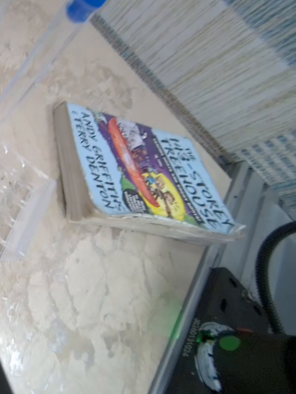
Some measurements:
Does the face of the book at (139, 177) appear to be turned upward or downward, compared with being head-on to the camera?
Up
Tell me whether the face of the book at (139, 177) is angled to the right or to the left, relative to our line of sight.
Right
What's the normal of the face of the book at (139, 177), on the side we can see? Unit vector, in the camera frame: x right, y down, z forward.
[0.75, -0.42, -0.51]
